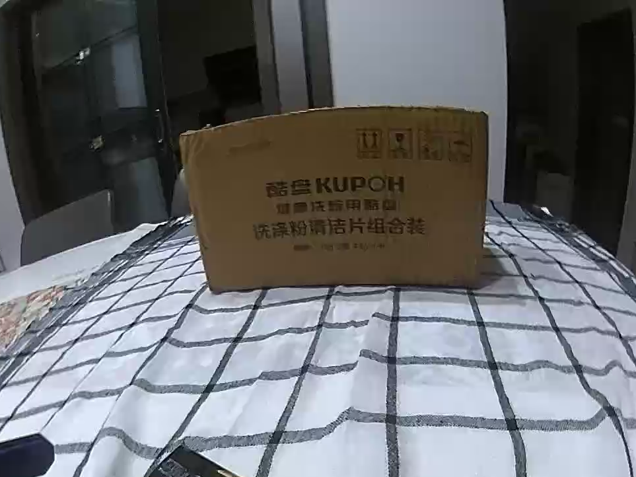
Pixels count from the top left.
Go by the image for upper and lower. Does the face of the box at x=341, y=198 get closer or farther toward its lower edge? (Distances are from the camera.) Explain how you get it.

Normal (right, down, forward): (-0.15, 0.31, -0.94)
Result: Farther.

